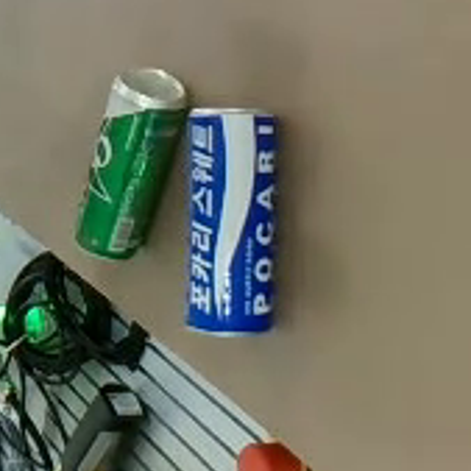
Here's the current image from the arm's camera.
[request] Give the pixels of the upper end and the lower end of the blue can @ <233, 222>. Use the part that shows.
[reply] <239, 109> and <225, 335>
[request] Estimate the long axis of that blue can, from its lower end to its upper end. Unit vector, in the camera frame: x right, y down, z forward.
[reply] x=0.06, y=-0.99, z=-0.09
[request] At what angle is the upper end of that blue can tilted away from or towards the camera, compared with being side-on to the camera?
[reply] towards by 4°
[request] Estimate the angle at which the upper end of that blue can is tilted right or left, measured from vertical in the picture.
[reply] right by 3°
